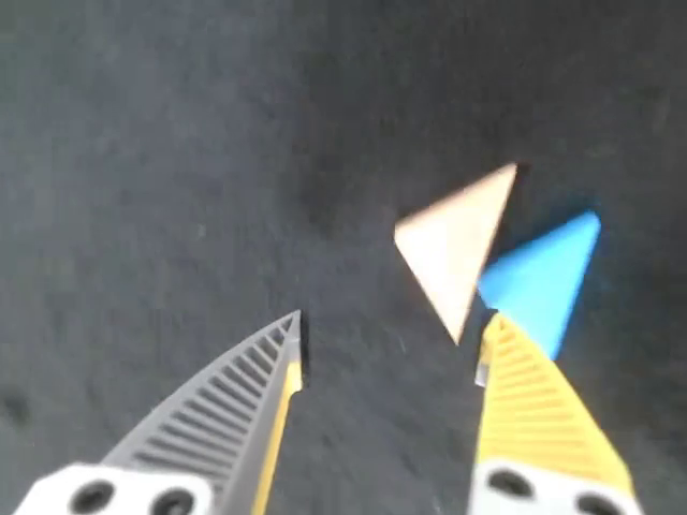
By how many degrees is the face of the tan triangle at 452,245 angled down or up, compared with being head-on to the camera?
16 degrees down
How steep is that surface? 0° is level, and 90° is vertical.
2 degrees
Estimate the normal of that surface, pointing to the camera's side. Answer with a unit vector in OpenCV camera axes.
[-0.16, 0.29, -0.94]
